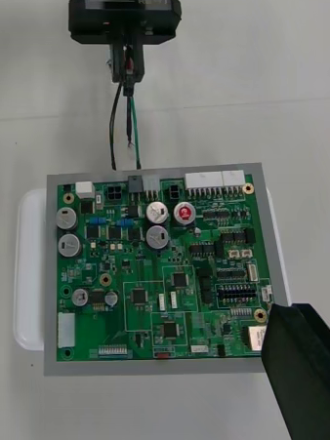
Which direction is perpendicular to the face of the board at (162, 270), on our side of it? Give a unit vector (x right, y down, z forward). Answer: (0.06, -0.12, -0.99)
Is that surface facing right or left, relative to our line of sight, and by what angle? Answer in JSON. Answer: {"direction": "right", "degrees": 3}
